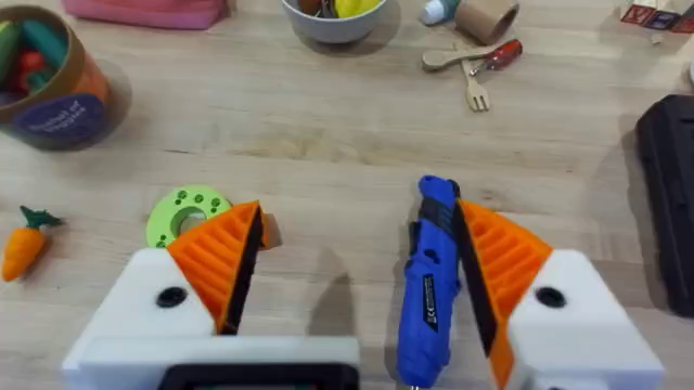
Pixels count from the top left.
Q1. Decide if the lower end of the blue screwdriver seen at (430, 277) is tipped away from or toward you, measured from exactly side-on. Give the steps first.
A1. Ends: lower (421, 388); upper (439, 176)
Axis, upper to lower (right, down, forward): x=-0.18, y=0.89, z=-0.42
Result: Toward

